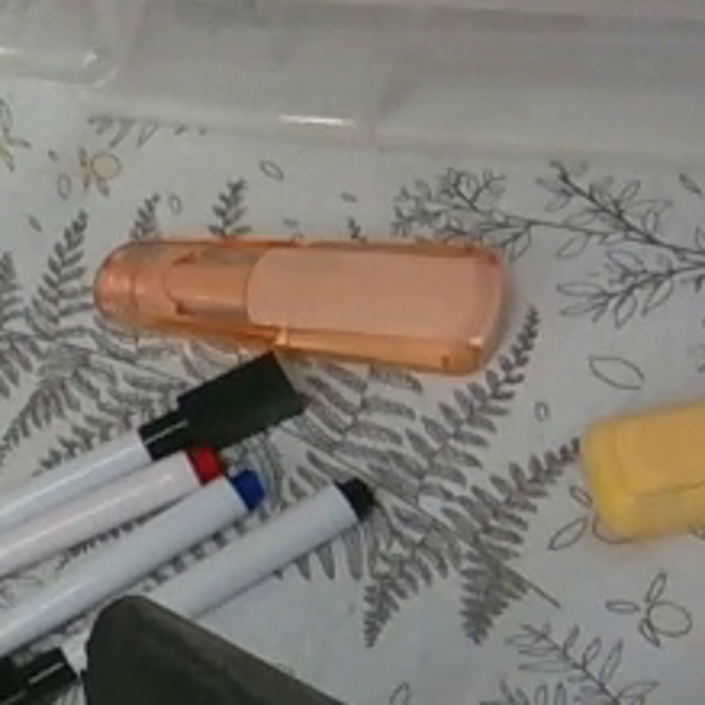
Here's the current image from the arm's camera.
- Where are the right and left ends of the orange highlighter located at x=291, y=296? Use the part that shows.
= x=505, y=311 and x=97, y=284
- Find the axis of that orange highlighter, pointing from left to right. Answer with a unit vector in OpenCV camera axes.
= [0.97, 0.11, -0.21]
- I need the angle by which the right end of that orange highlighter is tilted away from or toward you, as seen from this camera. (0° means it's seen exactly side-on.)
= 15° toward me
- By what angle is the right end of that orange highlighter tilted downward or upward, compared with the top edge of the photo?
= 4° downward
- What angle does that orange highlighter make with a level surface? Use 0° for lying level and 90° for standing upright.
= 2°
